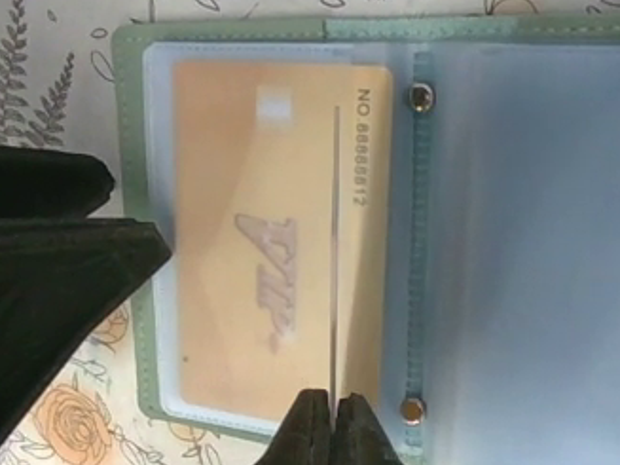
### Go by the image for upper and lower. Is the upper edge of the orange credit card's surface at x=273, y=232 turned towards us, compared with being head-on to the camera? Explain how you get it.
Normal (right, down, forward): x=-0.46, y=0.17, z=-0.87
Result: yes

